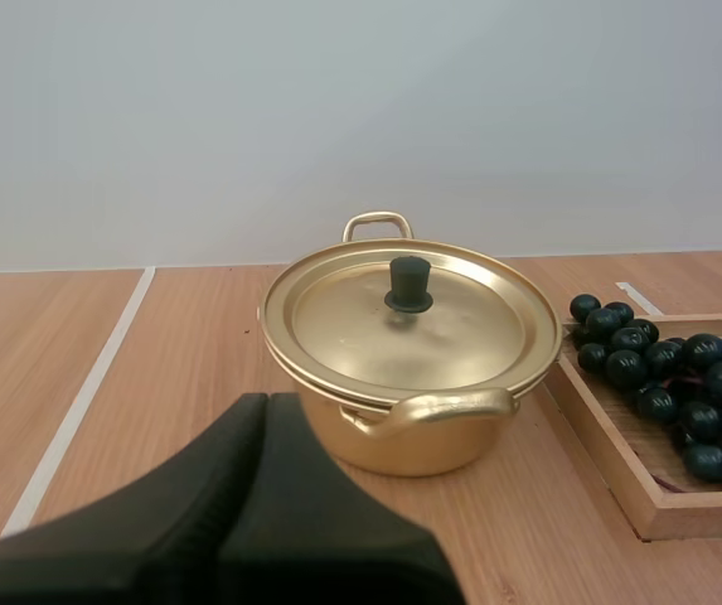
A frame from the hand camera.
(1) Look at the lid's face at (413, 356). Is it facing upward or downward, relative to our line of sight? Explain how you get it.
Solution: Normal (right, down, forward): [0.04, -0.84, -0.54]
Result: upward
